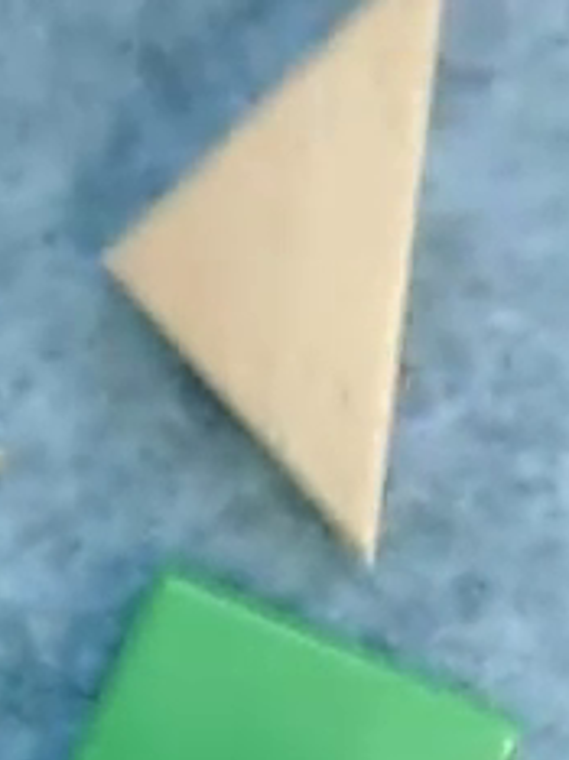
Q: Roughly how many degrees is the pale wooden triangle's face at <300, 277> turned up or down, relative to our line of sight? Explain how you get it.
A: Normal (right, down, forward): (0.00, 0.20, -0.98)
Result: 8 deg down.
